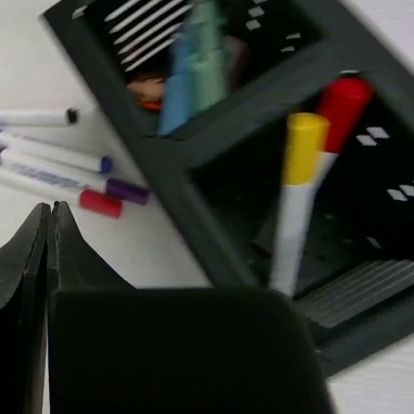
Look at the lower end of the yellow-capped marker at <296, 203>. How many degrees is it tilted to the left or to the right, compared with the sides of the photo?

8° to the left

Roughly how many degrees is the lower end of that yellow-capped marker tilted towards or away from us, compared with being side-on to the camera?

43° away from us

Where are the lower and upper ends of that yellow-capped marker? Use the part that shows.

<282, 294> and <309, 113>

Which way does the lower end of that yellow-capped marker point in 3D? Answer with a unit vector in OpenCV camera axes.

(0.00, 0.73, 0.68)

